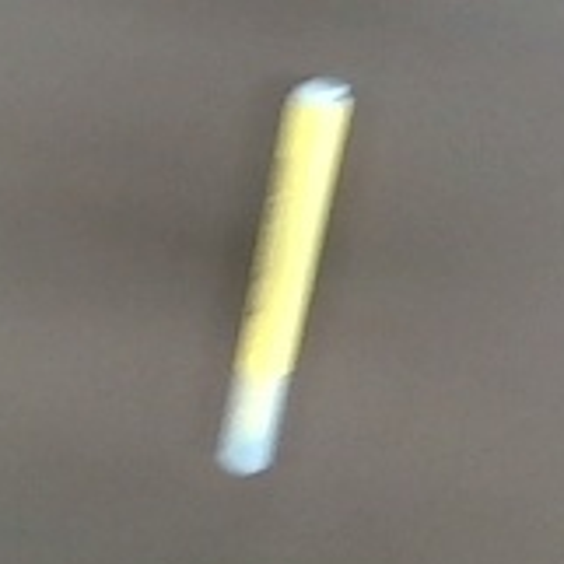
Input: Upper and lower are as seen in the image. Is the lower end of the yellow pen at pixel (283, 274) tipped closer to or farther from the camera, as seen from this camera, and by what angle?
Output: farther by 22°
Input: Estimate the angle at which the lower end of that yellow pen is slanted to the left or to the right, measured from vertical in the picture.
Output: left by 11°
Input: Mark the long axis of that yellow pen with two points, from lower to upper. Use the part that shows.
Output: (243, 476) and (322, 77)
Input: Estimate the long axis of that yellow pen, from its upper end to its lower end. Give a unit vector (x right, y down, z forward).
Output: [-0.18, 0.91, 0.37]
